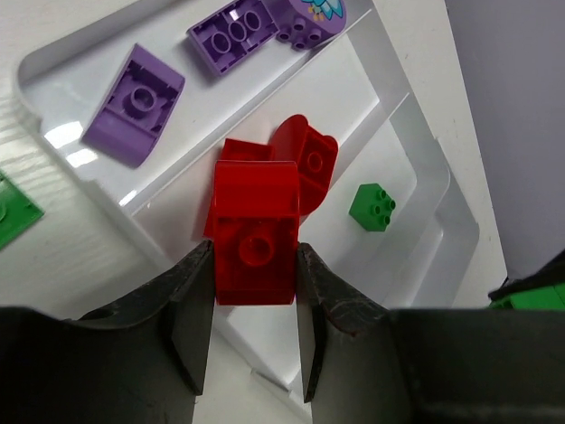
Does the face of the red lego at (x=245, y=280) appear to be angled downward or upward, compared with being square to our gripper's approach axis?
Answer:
Up.
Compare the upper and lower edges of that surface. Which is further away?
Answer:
Lower.
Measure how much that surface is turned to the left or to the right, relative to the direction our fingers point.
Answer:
3° right.
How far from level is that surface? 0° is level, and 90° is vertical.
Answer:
40°.
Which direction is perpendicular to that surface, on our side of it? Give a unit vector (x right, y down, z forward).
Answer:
[0.07, 0.30, -0.95]
